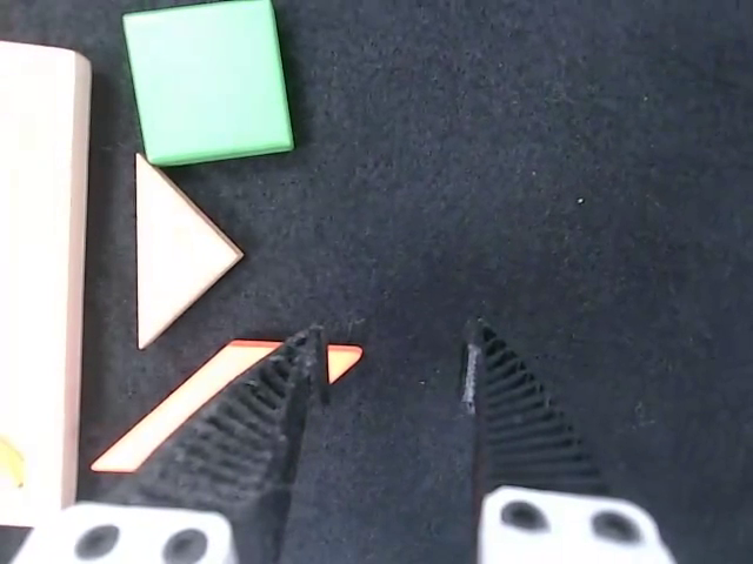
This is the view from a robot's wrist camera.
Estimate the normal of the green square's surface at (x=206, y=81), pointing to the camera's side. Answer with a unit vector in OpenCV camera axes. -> x=0.06, y=0.11, z=-0.99
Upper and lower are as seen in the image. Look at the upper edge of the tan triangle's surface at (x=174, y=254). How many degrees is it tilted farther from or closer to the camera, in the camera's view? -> 4 degrees closer
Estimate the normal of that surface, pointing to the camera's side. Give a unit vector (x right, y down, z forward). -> x=0.08, y=0.11, z=-0.99
